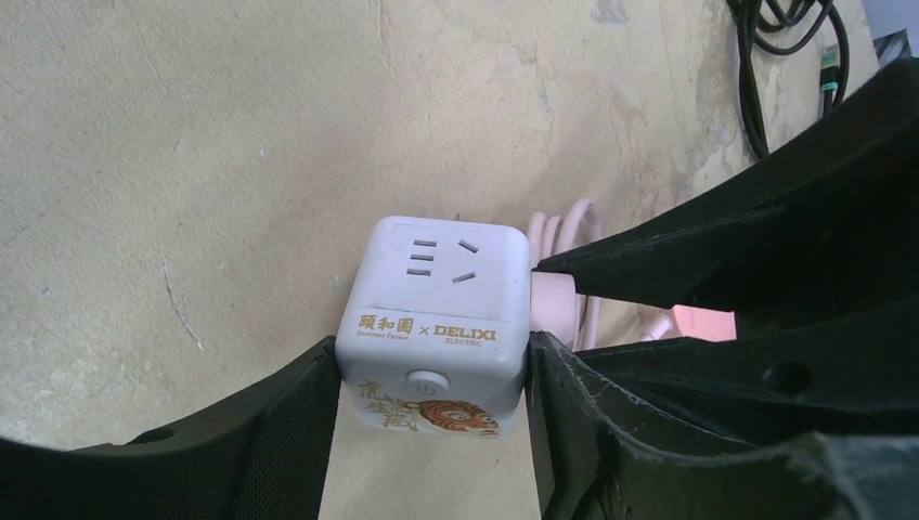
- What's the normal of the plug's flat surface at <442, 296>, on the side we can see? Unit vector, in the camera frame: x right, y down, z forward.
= [0.01, -0.64, -0.77]
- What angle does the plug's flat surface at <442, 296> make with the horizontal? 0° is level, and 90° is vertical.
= 49°
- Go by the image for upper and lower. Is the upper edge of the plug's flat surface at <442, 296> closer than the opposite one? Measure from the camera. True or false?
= false
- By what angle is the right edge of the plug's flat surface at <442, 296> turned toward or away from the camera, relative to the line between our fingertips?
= 0°
